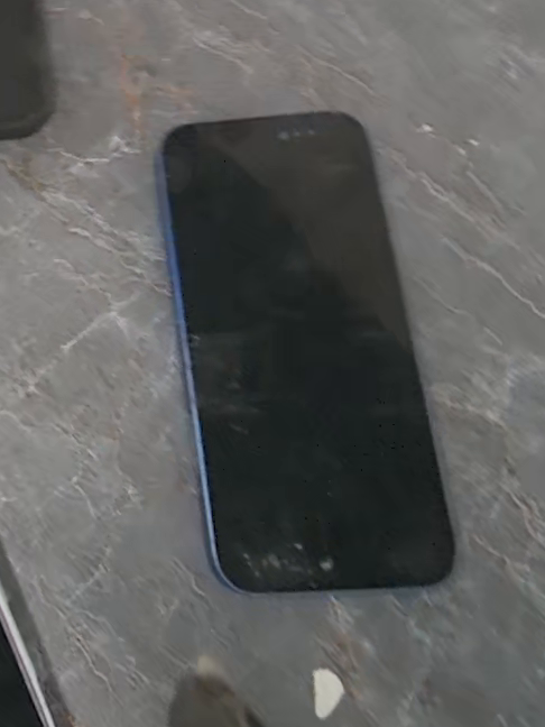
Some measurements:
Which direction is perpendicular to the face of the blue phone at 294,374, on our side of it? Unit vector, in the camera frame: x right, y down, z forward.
x=0.33, y=-0.20, z=-0.92

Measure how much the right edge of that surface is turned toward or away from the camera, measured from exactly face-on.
21° away

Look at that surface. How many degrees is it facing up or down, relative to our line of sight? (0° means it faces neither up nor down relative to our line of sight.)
12° up

